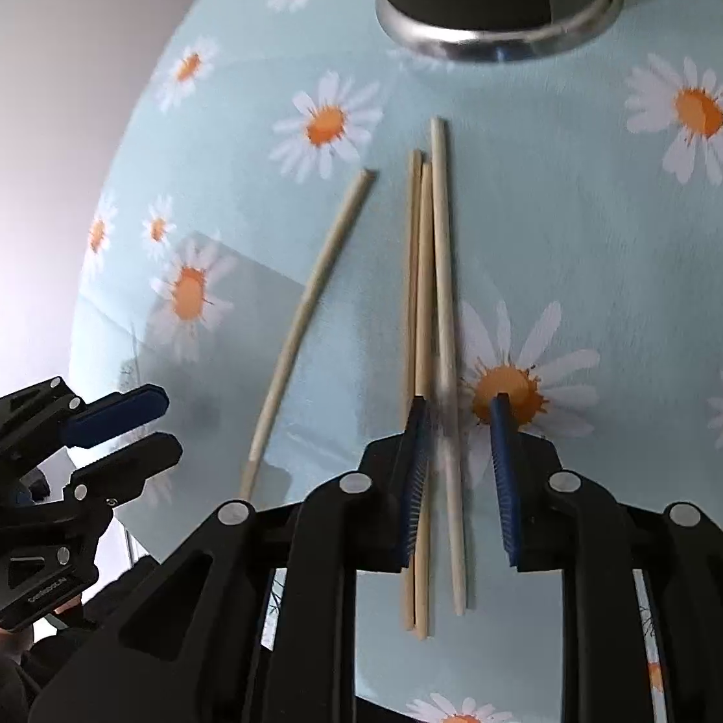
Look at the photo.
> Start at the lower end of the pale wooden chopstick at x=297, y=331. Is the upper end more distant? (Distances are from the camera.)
nope
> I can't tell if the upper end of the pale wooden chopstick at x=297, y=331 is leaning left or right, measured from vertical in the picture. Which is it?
right
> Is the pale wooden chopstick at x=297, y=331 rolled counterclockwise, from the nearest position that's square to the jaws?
nope
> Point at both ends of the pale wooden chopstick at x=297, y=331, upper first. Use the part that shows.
x=369, y=169 and x=243, y=499
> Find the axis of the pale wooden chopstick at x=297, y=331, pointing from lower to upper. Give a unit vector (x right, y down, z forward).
(0.38, -0.89, -0.25)
